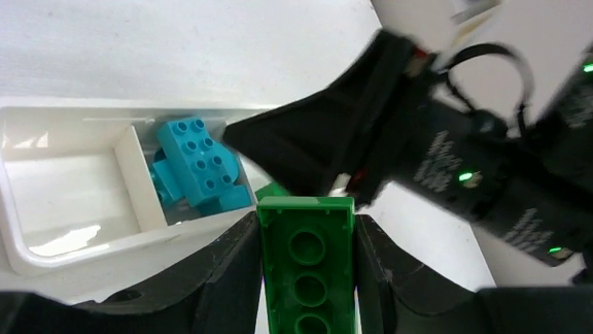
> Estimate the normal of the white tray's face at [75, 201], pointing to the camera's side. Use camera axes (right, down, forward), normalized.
(0.65, -0.39, -0.65)
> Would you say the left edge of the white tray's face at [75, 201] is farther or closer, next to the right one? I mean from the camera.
Closer.
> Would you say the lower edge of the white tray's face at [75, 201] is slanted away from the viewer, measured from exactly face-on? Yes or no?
No.
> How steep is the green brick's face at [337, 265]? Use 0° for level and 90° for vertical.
73°.
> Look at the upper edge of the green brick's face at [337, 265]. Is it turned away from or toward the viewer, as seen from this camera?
Toward.
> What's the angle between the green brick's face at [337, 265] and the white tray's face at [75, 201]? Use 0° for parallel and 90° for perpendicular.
71°.
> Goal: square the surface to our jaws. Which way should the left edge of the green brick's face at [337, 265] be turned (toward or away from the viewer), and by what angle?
Turn it 12° toward the viewer.
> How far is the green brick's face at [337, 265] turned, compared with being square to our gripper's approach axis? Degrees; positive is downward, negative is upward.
-35
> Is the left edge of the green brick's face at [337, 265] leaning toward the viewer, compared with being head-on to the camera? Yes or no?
No.
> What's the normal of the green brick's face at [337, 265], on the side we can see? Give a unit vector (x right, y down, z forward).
(-0.28, 0.25, -0.93)
